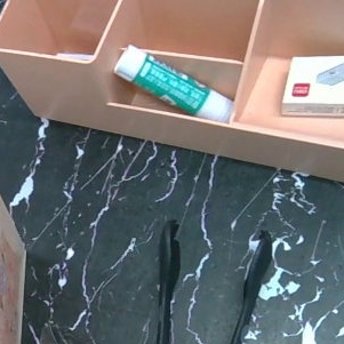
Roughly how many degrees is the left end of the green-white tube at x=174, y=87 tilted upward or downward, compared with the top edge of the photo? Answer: 28 degrees upward.
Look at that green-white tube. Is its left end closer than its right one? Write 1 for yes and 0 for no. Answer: 1
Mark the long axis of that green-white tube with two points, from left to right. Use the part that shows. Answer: x=119, y=58 and x=230, y=117
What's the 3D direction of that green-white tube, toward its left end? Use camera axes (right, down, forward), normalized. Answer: [-0.84, -0.47, -0.28]
